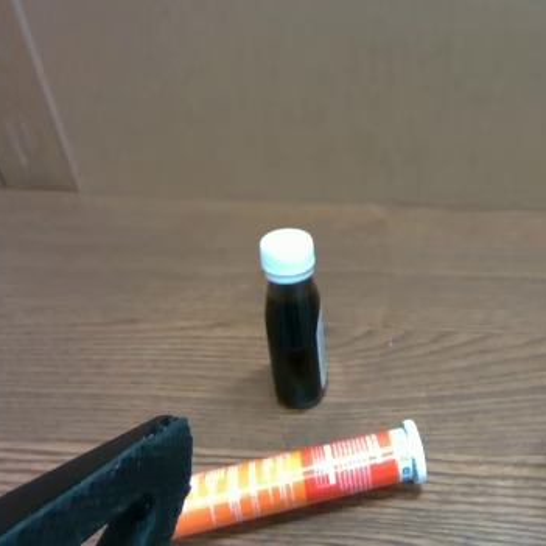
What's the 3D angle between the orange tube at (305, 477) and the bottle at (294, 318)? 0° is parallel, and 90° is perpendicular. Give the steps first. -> Ends: right (422, 447); left (171, 512)
Axis, left to right (right, down, forward): (0.99, -0.17, -0.05)
Other ends: upper (285, 228); lower (303, 409)
Other axis, lower to upper: (-0.10, -0.91, -0.39)
Result: 86 deg
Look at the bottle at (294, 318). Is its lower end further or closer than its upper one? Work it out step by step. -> Ends: lower (303, 409); upper (285, 228)
Axis, upper to lower (right, down, forward): (0.10, 0.91, 0.39)
Result: further
